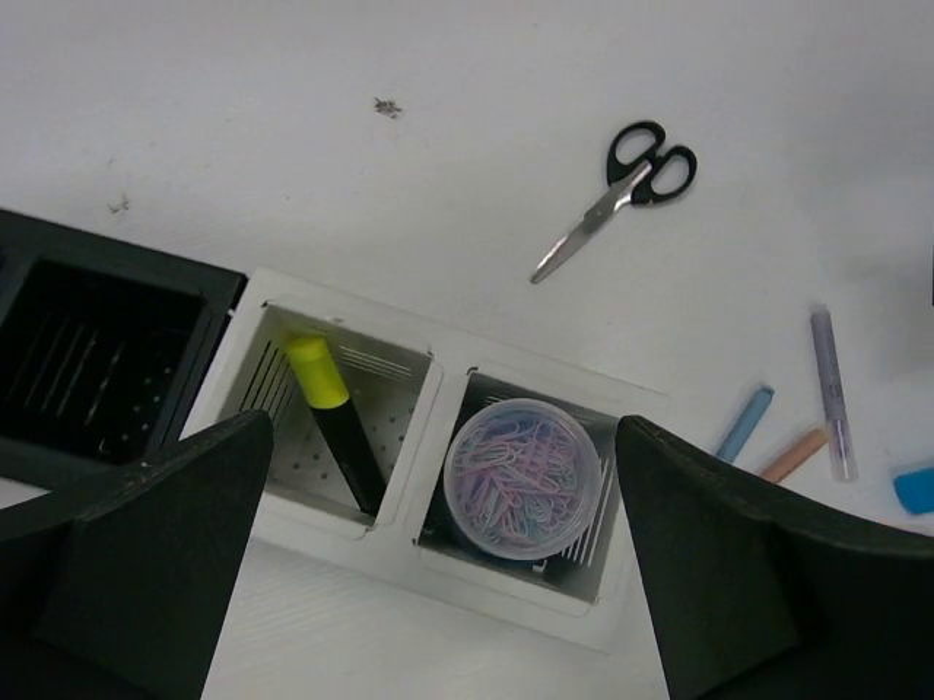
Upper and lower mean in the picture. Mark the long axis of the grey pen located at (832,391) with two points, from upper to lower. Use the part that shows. (818,305) and (846,480)
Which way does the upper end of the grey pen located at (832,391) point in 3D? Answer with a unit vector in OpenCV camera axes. x=0.00, y=-0.96, z=0.27
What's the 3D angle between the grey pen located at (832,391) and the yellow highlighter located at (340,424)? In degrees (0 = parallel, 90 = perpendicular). 44°
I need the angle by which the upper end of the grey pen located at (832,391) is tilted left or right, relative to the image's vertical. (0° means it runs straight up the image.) 9° left
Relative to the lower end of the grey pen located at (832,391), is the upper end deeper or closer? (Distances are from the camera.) Deeper
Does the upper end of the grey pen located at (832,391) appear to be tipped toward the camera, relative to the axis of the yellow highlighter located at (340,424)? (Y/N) N
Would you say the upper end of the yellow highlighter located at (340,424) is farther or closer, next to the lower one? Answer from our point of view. Closer
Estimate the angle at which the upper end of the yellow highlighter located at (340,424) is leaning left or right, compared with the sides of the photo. 24° left
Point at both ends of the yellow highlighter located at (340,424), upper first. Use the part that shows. (300,337) and (380,512)
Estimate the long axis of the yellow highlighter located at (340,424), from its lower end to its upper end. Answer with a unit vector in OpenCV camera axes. x=-0.27, y=-0.86, z=-0.43
